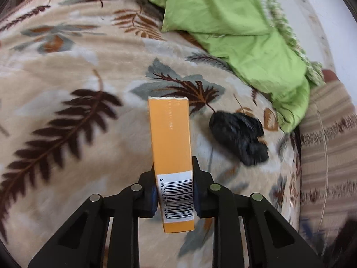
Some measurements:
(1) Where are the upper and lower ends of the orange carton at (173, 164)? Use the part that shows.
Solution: (168, 95) and (179, 232)
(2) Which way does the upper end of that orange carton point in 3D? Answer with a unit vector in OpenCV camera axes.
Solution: (-0.07, -0.99, -0.09)
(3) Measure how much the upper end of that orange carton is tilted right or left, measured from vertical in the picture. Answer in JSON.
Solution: {"direction": "left", "degrees": 5}
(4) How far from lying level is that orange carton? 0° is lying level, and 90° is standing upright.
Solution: 20 degrees
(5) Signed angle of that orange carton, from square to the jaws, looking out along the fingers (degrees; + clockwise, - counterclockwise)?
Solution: -5
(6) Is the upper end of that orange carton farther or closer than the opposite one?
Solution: Closer
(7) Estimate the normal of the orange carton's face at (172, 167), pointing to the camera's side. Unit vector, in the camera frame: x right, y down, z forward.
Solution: (0.18, 0.07, -0.98)
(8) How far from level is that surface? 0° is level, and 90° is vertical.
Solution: 32 degrees
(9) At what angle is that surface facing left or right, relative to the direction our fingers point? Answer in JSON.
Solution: {"direction": "right", "degrees": 9}
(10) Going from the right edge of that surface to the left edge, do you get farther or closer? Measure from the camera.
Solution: Closer
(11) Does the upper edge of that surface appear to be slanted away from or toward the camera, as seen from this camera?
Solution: Toward
